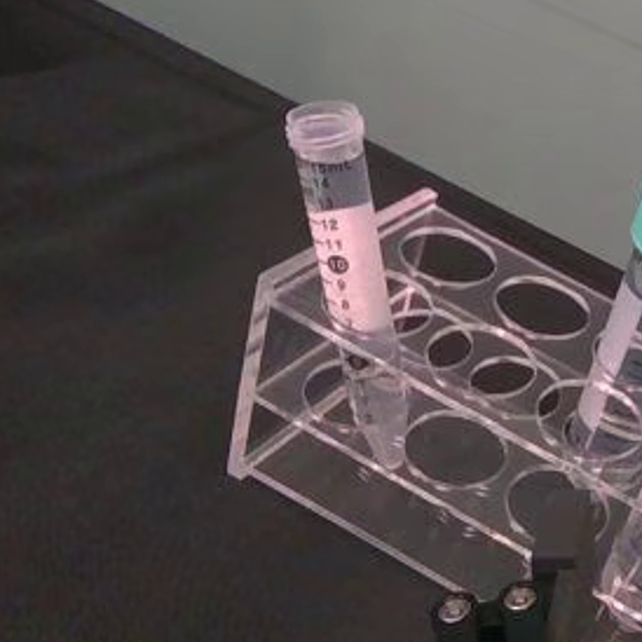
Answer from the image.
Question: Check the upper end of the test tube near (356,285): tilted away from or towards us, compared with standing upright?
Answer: Away.

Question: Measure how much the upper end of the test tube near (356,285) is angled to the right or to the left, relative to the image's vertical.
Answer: Left by 12°.

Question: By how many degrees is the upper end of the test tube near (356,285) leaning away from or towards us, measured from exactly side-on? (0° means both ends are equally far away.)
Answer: Towards by 33°.

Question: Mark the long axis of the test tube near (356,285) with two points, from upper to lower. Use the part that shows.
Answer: (318,102) and (394,468)

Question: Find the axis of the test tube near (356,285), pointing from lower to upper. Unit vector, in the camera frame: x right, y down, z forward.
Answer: (-0.20, -0.81, -0.56)

